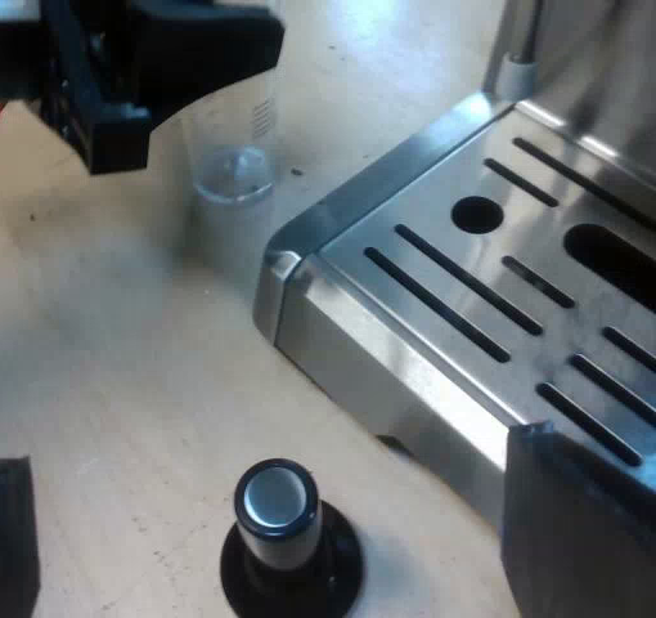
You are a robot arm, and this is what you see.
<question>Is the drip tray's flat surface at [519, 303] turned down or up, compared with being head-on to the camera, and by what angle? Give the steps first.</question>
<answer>Normal (right, down, forward): (-0.03, -0.58, -0.82)
Result: Up by 36°.</answer>
